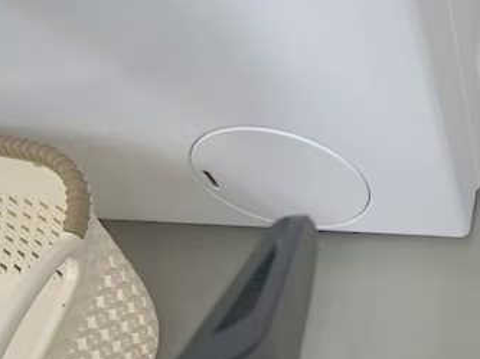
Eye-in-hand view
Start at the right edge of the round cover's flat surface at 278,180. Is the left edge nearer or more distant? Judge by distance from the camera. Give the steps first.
Normal (right, down, forward): [-0.30, 0.82, -0.50]
Result: more distant
